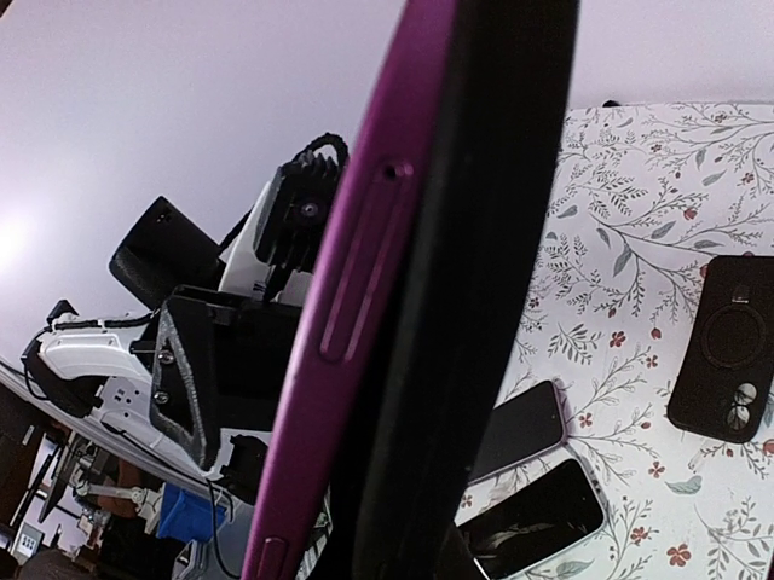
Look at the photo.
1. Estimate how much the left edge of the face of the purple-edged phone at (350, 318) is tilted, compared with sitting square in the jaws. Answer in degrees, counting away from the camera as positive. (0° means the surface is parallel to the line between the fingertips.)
4
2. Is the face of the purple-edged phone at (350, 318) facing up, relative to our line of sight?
no
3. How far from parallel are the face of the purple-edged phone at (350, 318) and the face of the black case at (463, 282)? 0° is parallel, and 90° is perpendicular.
3°
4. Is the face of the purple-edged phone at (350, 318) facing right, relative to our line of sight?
no
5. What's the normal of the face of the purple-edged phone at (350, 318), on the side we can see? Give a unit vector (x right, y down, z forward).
[-0.07, 0.21, -0.98]
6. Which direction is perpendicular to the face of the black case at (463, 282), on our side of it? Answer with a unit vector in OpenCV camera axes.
[-0.02, 0.19, -0.98]
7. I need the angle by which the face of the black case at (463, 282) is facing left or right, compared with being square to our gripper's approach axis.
left by 1°
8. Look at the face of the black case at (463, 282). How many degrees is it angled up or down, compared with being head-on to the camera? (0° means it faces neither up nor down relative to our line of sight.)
down by 10°
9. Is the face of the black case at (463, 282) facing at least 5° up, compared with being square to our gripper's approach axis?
yes
